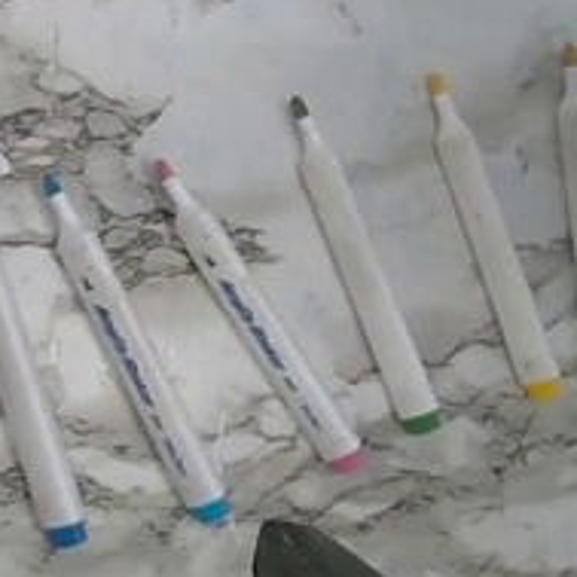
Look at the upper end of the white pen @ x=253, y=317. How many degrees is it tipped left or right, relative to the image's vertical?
33 degrees left
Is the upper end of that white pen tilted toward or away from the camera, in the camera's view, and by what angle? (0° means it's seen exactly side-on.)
11 degrees toward
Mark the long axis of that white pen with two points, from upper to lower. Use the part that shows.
x=154, y=165 and x=353, y=471
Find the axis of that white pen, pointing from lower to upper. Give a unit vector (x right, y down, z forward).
[-0.53, -0.83, -0.18]
